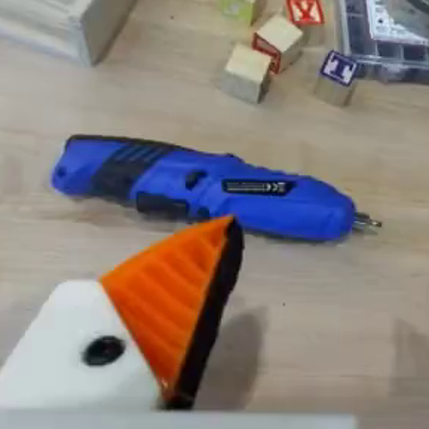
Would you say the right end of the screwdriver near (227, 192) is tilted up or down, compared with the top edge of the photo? Down
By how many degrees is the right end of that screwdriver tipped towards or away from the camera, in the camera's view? Towards by 4 degrees
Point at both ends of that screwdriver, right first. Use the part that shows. (378, 226) and (55, 154)
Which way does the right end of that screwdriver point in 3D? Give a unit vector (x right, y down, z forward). (0.97, 0.22, -0.08)
